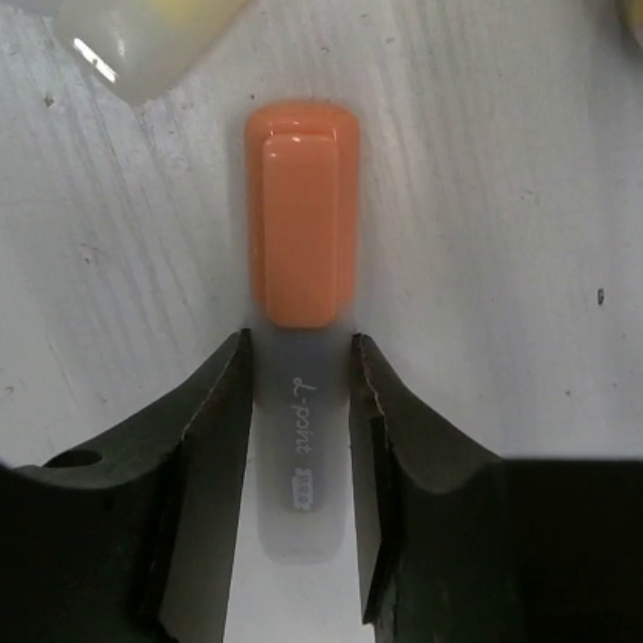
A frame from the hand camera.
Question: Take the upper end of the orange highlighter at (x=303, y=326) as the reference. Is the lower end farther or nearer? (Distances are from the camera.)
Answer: farther

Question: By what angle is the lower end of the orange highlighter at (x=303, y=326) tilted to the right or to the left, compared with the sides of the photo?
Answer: 0 degrees

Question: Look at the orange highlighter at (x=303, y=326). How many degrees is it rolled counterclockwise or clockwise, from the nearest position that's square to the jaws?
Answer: clockwise by 1 degree

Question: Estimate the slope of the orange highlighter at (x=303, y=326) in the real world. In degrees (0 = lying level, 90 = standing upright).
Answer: 2 degrees

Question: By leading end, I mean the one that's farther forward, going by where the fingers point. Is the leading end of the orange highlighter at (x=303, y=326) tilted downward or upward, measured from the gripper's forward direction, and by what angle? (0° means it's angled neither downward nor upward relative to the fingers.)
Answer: upward by 64 degrees

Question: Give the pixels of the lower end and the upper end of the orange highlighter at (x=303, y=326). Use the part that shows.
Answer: (x=303, y=561) and (x=303, y=102)

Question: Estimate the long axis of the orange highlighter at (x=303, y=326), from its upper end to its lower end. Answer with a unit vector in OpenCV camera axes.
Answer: [-0.01, 0.88, 0.48]

